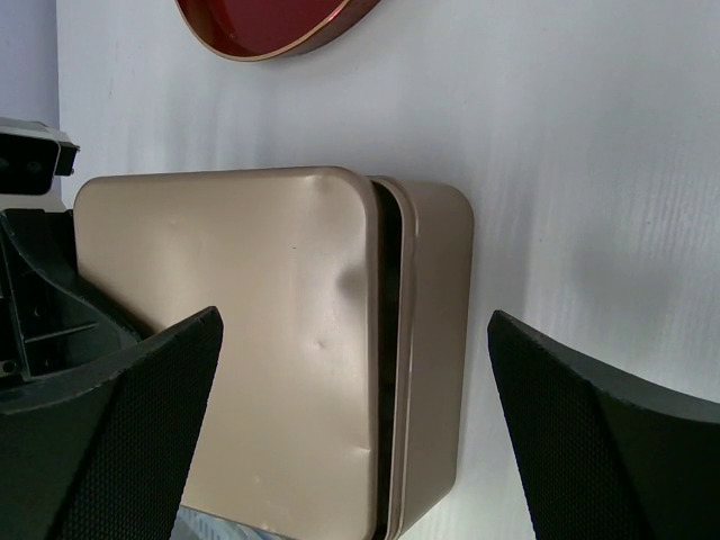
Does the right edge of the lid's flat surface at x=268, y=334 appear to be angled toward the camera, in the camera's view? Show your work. Normal (right, down, forward): x=-0.40, y=0.13, z=-0.91
Result: yes
